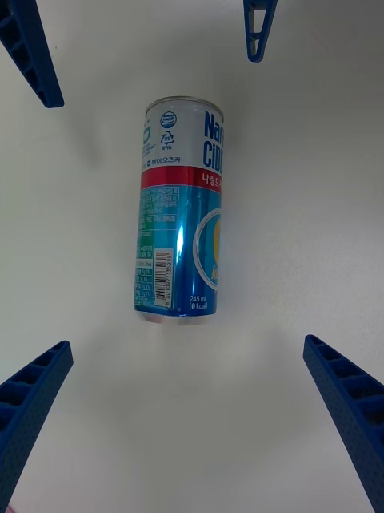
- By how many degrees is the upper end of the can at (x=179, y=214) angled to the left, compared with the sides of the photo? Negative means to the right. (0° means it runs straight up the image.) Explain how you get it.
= Ends: upper (x=188, y=97); lower (x=170, y=322)
Result: -5
